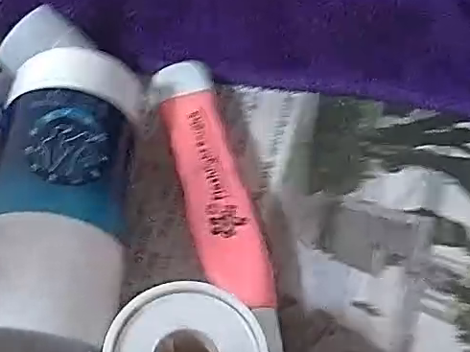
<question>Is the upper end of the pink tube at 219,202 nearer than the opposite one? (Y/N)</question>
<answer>N</answer>
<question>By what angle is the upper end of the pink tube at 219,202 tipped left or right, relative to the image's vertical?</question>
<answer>Left by 18 degrees</answer>
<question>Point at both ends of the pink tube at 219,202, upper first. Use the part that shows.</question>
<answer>174,64 and 262,340</answer>
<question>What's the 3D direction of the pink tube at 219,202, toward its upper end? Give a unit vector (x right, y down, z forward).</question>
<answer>[-0.28, -0.80, 0.54]</answer>
